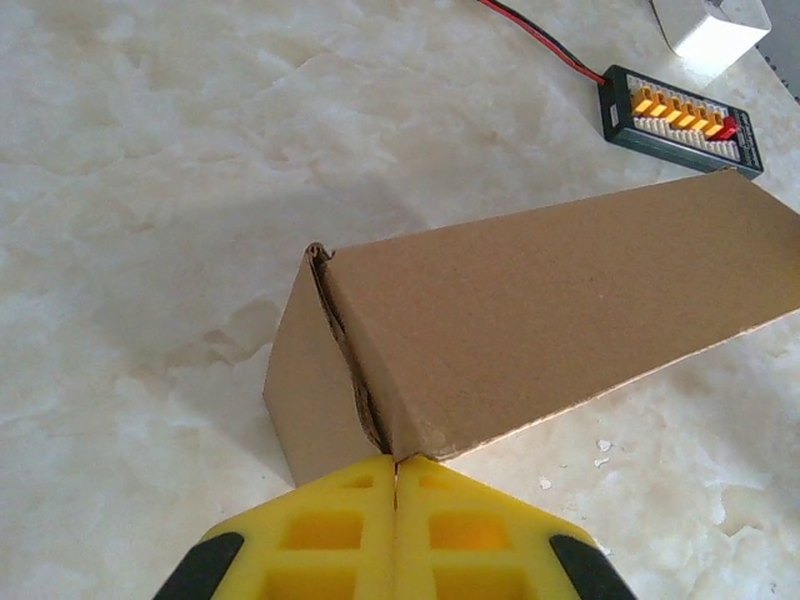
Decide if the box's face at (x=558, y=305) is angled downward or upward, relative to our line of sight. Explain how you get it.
Normal (right, down, forward): (0.21, -0.60, -0.77)
Result: Up.
